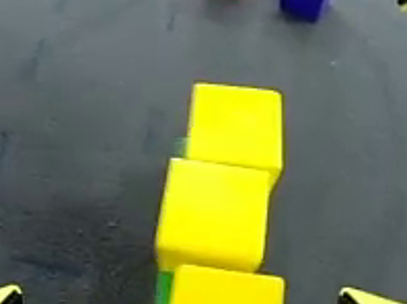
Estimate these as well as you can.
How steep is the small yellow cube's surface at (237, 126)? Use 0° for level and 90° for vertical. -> 2 degrees
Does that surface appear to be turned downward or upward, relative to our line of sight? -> Up
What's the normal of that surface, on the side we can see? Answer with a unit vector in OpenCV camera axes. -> [0.05, -0.45, -0.89]
